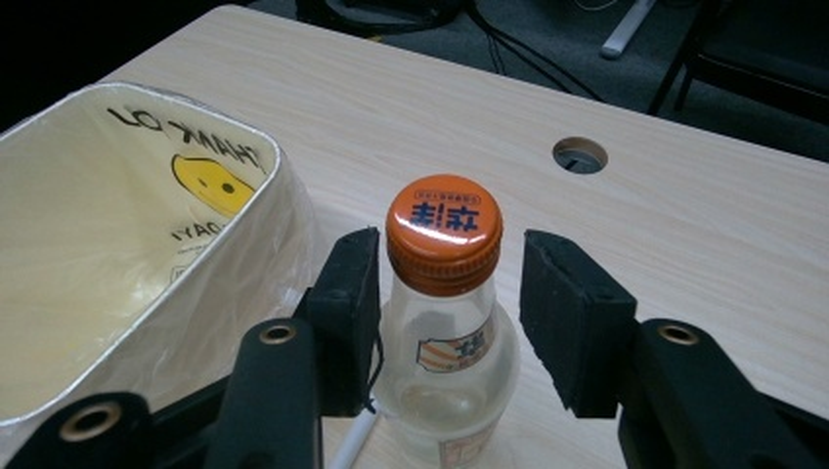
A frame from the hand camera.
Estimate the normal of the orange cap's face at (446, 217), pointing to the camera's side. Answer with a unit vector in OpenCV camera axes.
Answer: x=-0.03, y=-0.61, z=-0.79
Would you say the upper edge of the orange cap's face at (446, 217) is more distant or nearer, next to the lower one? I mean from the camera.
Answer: more distant
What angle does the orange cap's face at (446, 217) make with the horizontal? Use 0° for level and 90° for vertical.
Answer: 3°
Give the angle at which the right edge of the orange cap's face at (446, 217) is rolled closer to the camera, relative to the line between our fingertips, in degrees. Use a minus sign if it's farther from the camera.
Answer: 2
